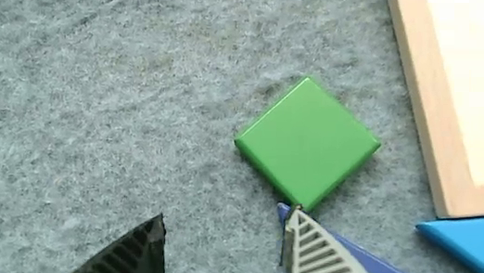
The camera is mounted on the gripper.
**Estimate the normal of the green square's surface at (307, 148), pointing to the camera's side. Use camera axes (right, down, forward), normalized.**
[-0.02, -0.27, -0.96]

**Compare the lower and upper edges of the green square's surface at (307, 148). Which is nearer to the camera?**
lower

